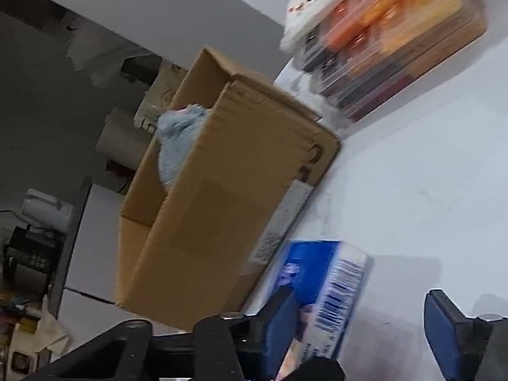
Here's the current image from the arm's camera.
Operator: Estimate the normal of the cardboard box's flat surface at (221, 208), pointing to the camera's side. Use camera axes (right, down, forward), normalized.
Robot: [0.14, 0.38, -0.91]
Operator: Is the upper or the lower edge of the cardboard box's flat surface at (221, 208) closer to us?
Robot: Upper
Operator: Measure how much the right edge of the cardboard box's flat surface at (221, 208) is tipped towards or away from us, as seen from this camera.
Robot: Away by 5°
